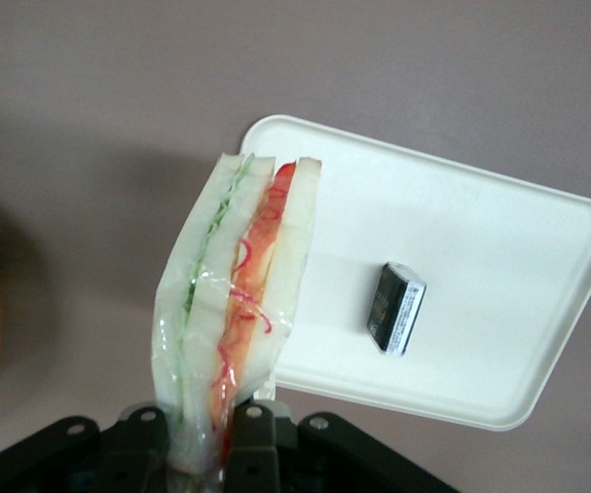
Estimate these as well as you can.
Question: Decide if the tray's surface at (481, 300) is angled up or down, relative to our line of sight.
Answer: Down

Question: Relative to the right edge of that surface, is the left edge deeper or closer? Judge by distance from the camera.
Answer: Closer

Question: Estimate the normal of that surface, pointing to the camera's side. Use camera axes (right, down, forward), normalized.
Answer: [0.09, 0.25, -0.96]

